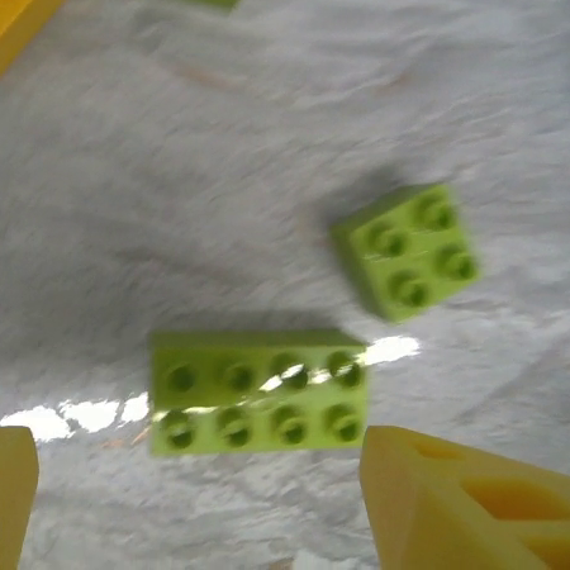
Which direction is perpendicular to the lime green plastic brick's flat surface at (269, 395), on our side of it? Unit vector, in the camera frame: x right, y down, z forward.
x=0.32, y=0.15, z=-0.94

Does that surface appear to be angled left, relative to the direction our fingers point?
no

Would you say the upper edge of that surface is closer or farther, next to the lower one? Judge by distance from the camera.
closer

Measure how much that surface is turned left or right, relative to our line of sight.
18° right

